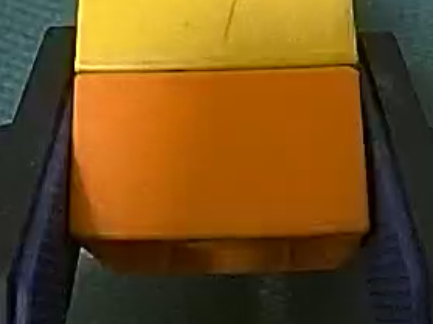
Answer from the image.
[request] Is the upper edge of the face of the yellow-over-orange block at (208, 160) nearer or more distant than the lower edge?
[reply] More distant
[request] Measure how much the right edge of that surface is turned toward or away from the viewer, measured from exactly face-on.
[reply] Toward the viewer by 3 deg
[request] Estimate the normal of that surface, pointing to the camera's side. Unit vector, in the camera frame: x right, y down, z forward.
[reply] [-0.05, -0.19, -0.98]
